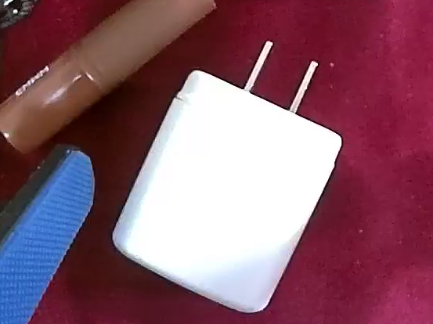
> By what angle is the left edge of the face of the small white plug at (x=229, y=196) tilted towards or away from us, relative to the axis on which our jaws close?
1 deg towards
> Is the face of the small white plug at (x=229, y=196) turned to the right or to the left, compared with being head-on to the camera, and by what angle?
7 deg left
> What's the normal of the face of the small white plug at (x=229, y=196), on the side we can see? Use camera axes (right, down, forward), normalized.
x=-0.15, y=0.06, z=-0.99
